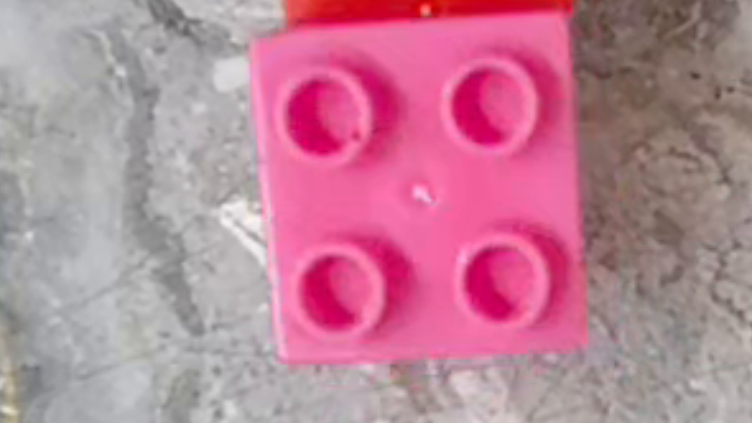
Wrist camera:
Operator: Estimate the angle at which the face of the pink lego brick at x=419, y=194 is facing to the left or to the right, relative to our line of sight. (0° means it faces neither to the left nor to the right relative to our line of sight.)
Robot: Left by 7 degrees
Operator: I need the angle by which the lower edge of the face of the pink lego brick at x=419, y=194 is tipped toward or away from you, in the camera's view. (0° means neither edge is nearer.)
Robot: Away by 6 degrees
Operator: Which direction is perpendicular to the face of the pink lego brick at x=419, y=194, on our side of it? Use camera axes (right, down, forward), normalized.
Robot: (-0.14, 0.11, -0.98)
